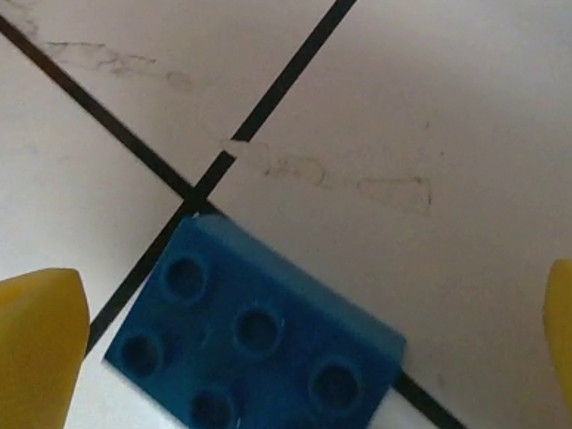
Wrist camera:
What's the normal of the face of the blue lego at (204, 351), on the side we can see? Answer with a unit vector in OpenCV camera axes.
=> x=-0.22, y=-0.02, z=-0.97
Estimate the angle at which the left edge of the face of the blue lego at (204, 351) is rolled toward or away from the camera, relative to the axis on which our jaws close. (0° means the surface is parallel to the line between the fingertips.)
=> Away by 11°
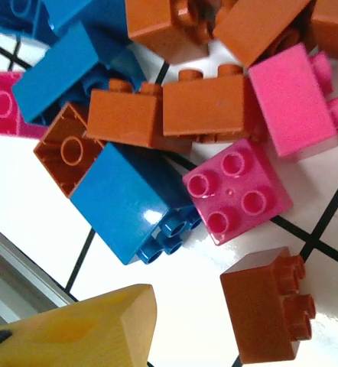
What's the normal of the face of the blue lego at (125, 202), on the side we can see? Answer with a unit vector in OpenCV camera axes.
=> x=-0.51, y=0.02, z=-0.86
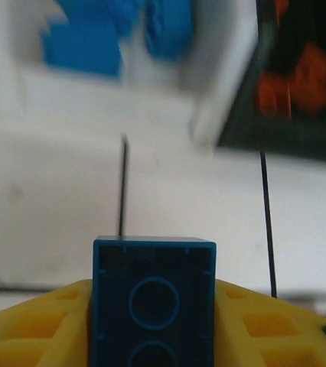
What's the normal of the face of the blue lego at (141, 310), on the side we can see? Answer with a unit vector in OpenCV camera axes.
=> x=0.15, y=-0.08, z=-0.98
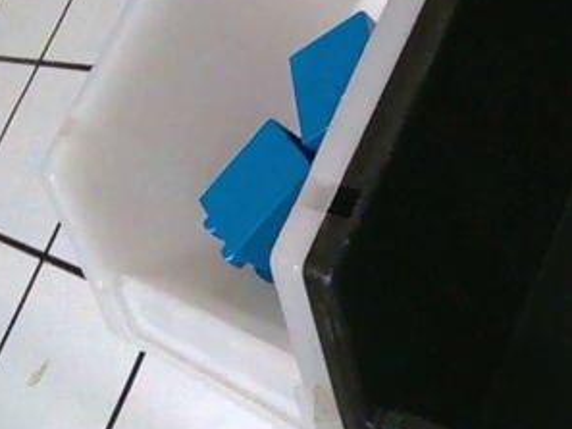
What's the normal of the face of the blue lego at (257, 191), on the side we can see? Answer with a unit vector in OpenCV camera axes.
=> x=-0.65, y=-0.36, z=-0.67
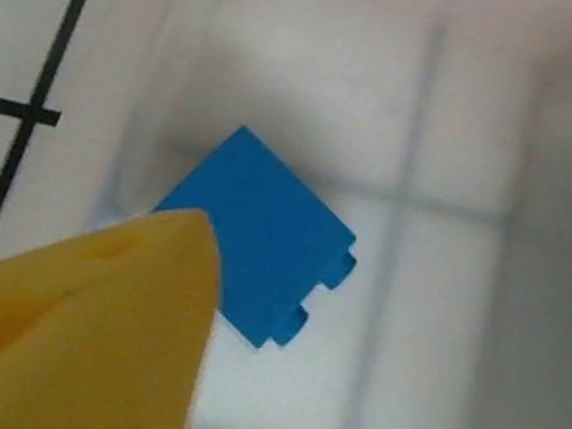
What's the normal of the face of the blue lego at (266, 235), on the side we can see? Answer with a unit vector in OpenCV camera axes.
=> x=0.04, y=0.00, z=-1.00
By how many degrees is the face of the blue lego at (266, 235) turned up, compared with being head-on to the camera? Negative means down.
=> -2
